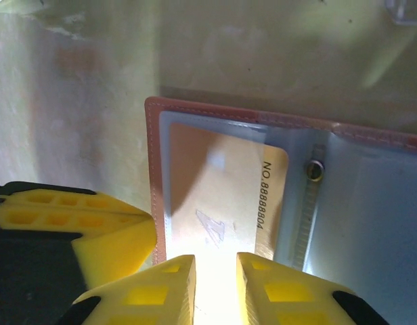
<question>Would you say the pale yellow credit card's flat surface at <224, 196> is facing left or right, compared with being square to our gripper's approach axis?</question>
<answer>Left</answer>
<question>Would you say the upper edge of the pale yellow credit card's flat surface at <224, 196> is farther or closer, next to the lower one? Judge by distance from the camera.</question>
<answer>Closer</answer>
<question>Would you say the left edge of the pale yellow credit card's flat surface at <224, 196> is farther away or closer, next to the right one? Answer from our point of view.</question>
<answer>Farther away</answer>
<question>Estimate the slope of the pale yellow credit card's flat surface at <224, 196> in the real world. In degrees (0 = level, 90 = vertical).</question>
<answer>3°</answer>
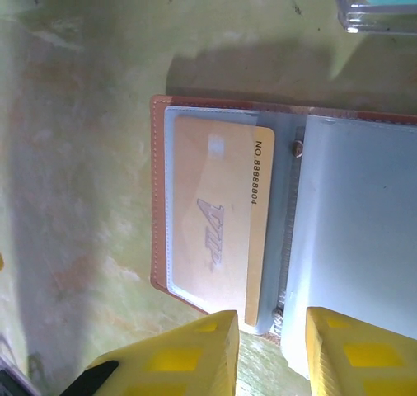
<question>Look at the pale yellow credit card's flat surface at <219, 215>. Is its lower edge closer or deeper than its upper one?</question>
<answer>Deeper</answer>
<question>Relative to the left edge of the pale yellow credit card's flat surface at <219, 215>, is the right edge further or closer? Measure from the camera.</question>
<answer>Closer</answer>
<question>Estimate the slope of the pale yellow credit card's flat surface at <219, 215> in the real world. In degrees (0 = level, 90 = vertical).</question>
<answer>2°</answer>
